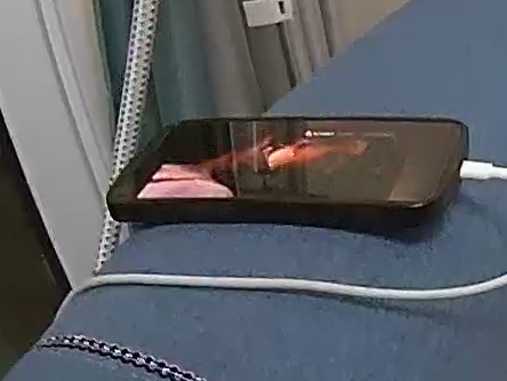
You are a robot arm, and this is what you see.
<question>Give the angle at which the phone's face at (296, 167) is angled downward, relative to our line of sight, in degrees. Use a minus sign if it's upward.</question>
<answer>-59</answer>
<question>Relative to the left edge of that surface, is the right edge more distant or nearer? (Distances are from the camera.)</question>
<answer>Nearer.</answer>
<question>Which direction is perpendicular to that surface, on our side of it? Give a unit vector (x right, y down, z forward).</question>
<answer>x=-0.20, y=-0.83, z=-0.52</answer>
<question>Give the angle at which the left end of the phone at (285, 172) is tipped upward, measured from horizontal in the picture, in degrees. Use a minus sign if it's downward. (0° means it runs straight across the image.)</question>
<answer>-1</answer>
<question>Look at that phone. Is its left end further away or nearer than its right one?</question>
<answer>Further away.</answer>
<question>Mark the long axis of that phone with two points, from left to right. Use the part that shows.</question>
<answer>(107, 178) and (466, 173)</answer>
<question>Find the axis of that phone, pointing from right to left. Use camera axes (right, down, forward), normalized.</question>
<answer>x=-0.93, y=-0.01, z=0.37</answer>
